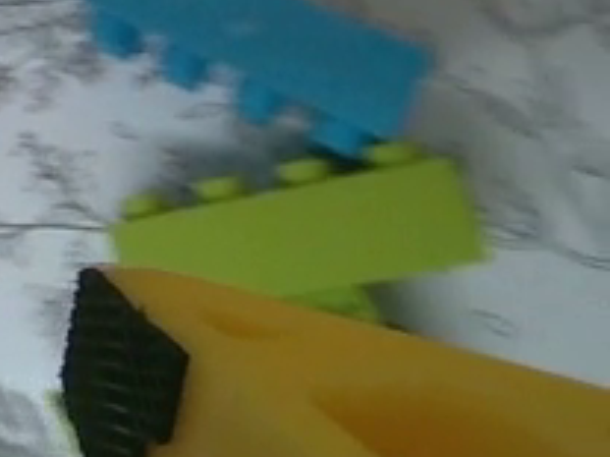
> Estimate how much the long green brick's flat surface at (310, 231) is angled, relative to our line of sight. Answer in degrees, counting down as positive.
-1
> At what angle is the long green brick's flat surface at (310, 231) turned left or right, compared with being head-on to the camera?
4° right
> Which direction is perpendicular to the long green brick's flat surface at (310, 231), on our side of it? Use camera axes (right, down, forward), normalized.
[0.06, -0.02, -1.00]
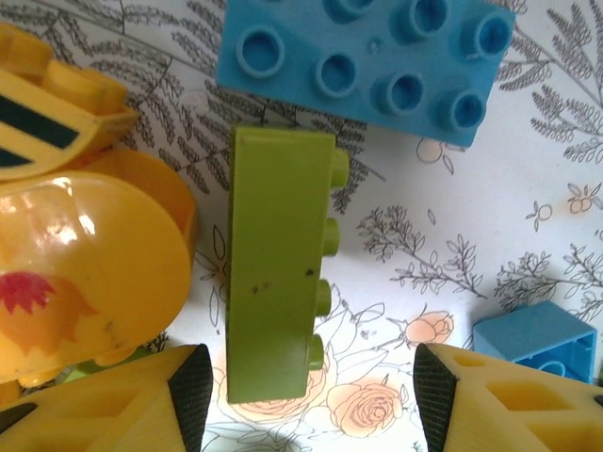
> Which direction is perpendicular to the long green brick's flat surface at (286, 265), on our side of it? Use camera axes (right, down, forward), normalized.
[0.22, 0.30, -0.93]
